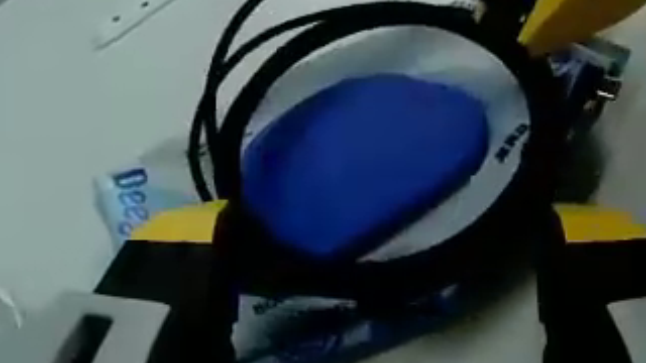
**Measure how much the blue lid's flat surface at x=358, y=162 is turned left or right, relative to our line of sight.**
left by 16 deg

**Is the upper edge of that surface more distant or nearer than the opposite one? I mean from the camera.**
more distant

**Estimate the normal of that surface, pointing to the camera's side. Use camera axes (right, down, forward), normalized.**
(-0.28, -0.52, -0.81)

